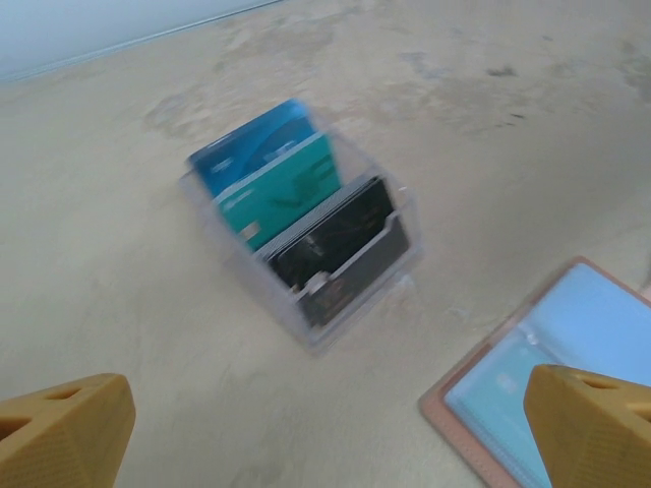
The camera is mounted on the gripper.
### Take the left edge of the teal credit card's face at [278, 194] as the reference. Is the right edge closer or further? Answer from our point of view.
Further

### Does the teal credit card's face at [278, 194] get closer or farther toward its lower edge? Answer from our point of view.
Farther

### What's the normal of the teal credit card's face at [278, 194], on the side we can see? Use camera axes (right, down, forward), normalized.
[0.65, 0.29, -0.70]

